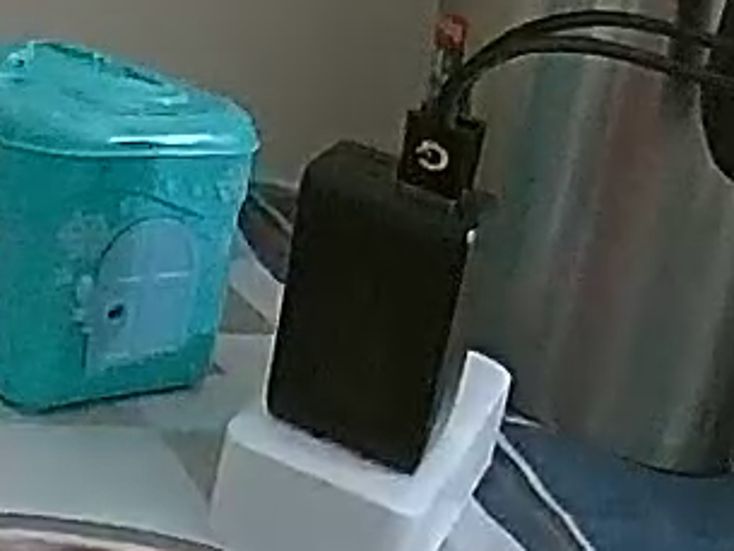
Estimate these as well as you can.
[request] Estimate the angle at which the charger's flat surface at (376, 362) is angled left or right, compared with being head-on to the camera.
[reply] 15° left
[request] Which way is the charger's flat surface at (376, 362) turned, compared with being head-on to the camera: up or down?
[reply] down
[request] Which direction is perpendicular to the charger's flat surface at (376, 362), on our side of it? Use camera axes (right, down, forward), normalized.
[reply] [-0.23, 0.30, -0.92]
